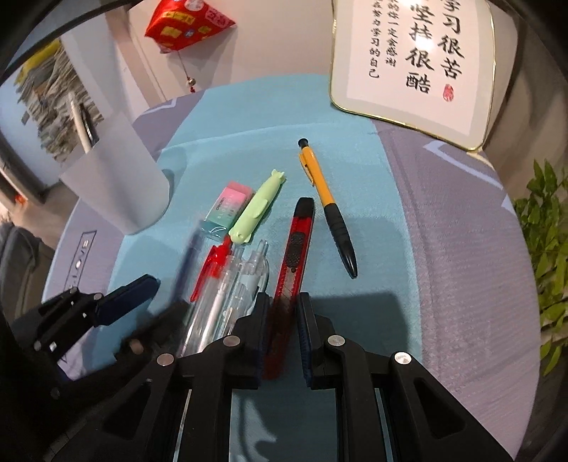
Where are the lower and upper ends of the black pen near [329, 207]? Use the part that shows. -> [356, 277] and [299, 139]
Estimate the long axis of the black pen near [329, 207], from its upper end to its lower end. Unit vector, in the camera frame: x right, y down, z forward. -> (0.21, 0.83, -0.52)
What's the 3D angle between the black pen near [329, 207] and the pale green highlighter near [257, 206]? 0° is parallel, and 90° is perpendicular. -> 39°
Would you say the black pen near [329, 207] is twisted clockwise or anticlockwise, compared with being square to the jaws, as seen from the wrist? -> anticlockwise
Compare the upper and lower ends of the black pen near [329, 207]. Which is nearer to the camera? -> the lower end
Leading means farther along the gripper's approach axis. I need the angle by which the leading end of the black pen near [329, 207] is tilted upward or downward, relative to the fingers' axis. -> upward by 46°
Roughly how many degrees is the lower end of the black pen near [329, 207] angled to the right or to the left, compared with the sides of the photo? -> to the right by 23°
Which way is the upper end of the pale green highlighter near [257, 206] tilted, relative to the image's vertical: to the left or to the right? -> to the right
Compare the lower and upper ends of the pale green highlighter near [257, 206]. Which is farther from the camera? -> the upper end
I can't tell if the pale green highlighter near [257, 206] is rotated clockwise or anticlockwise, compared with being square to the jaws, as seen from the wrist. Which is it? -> clockwise
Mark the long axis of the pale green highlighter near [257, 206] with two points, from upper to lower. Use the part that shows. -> [281, 171] and [234, 243]
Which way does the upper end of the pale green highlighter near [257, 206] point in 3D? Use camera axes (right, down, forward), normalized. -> (0.45, -0.80, 0.39)
